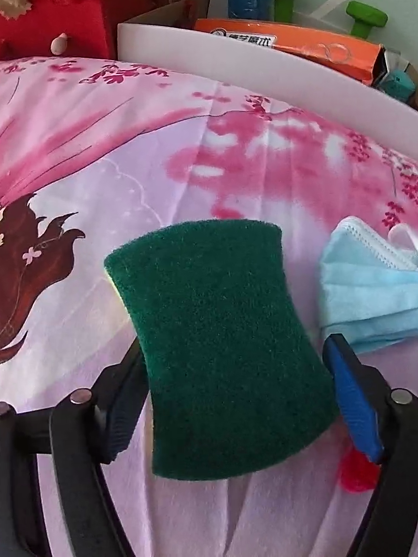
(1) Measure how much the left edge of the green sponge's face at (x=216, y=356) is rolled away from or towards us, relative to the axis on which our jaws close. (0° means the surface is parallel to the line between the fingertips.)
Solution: Towards us by 11°
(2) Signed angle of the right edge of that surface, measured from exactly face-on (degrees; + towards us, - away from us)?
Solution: -8
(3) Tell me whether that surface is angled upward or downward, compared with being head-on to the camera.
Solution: Upward
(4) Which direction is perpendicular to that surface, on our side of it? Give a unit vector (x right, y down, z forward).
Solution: (0.12, -0.44, -0.89)
